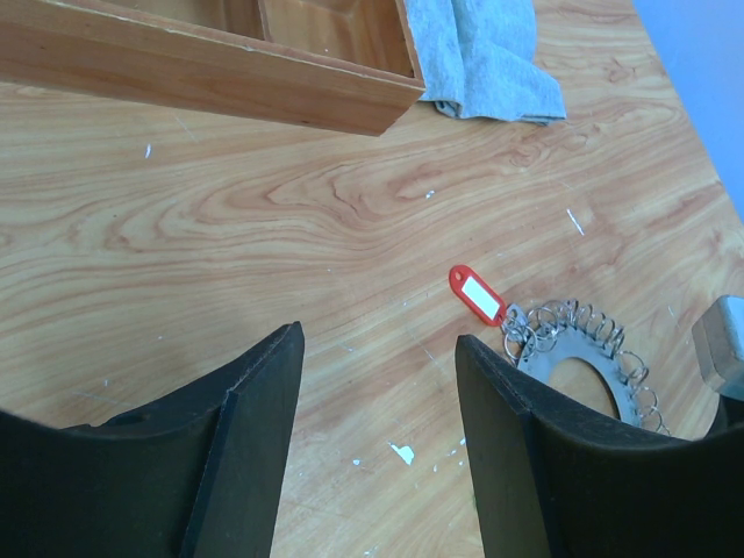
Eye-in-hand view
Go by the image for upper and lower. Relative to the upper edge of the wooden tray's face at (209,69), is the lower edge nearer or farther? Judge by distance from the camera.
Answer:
farther
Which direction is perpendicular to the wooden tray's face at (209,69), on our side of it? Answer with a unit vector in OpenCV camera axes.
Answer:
(0.19, 0.96, -0.20)
